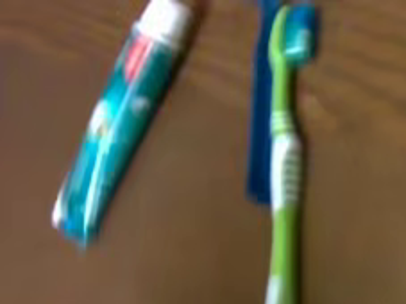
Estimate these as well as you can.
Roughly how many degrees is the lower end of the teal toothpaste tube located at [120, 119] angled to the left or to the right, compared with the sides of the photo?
25° left
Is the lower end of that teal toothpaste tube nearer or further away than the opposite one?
Further away
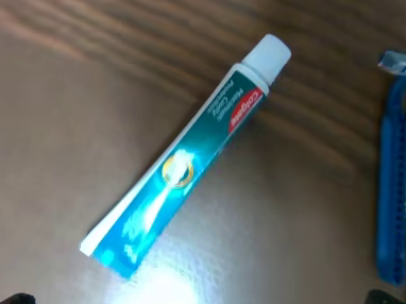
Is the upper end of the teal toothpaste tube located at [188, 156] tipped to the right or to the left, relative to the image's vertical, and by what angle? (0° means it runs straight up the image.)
39° right
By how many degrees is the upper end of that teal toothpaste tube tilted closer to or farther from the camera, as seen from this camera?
10° closer
